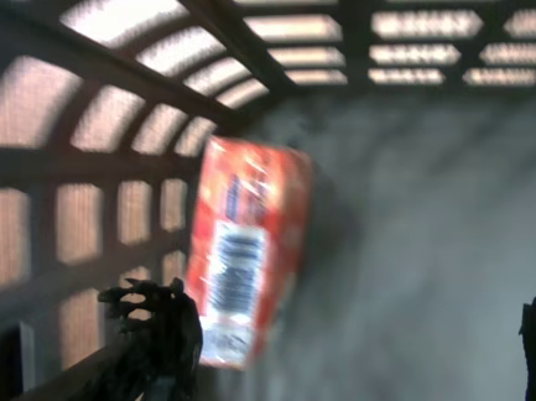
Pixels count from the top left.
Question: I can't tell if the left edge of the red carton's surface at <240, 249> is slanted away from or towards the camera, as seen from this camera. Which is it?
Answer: away from the camera

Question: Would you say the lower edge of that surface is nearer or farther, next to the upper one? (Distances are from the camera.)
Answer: farther

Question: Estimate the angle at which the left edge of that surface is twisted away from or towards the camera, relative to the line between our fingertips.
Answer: 6 deg towards the camera

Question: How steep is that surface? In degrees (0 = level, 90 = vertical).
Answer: 6 deg

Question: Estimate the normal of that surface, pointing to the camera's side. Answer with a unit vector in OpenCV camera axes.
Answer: (-0.13, 0.11, -0.98)

